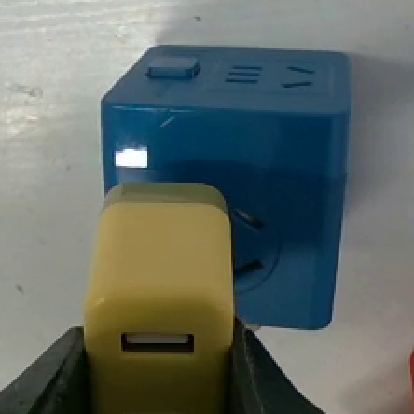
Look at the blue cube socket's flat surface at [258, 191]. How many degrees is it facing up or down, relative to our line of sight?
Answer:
Down by 25 degrees
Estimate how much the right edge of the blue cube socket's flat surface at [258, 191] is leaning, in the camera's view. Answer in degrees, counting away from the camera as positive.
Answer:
-5
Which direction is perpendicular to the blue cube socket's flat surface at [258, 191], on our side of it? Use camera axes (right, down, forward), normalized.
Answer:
[-0.15, 0.44, -0.89]
